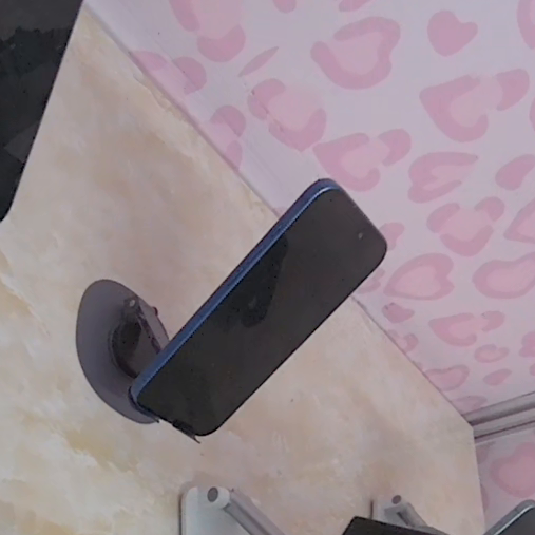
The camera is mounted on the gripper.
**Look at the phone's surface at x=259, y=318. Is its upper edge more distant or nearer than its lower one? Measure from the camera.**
Nearer

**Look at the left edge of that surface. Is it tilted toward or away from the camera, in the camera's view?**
Toward

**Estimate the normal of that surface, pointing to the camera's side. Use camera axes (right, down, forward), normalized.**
(0.45, 0.56, -0.69)

